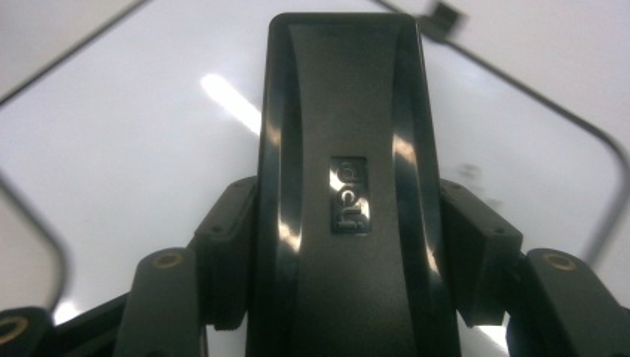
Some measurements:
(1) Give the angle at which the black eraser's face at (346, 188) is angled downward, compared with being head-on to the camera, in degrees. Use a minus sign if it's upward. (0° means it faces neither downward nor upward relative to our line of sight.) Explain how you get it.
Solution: Normal (right, down, forward): [-0.03, -0.25, -0.97]
Result: -13
